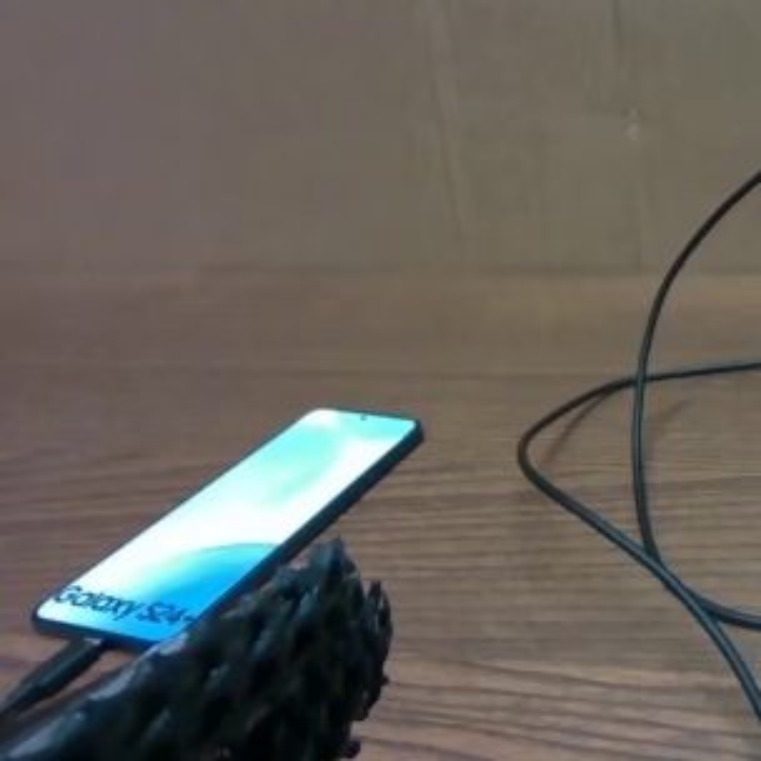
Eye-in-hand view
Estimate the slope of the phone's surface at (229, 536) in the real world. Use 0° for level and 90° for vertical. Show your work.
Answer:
Normal (right, down, forward): [-0.25, -0.86, -0.44]
Up: [-0.24, -0.86, -0.45]
Result: 1 degree
